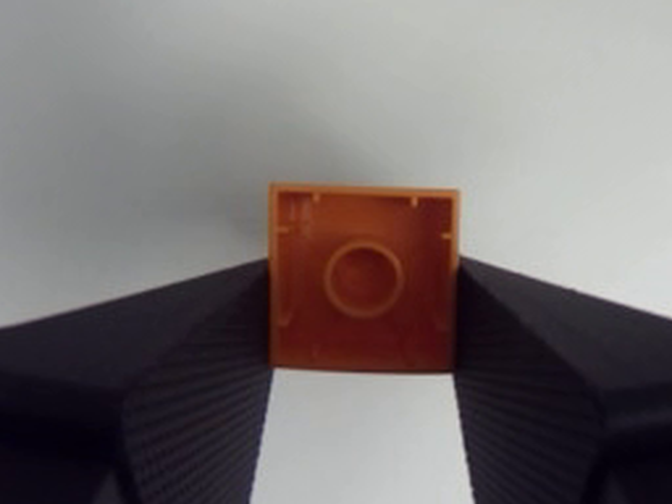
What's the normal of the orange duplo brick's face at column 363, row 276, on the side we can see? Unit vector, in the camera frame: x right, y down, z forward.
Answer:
x=-0.08, y=0.07, z=-0.99
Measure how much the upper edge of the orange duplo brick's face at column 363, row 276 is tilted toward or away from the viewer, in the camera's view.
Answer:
7 deg toward.
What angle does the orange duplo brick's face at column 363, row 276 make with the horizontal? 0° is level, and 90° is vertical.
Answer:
2 deg.
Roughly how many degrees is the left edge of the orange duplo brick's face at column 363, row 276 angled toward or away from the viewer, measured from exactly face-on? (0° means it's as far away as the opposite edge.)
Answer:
2 deg away.
